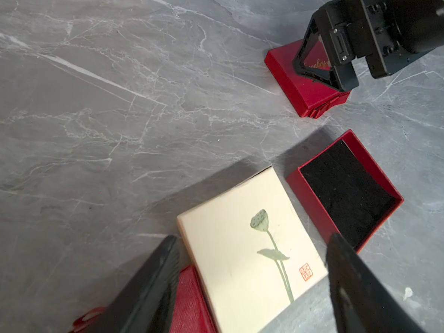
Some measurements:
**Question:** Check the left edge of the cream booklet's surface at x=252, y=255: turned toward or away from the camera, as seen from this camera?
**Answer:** Toward

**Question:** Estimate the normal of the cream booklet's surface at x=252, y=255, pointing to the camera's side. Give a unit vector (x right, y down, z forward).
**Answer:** x=0.14, y=-0.30, z=-0.94

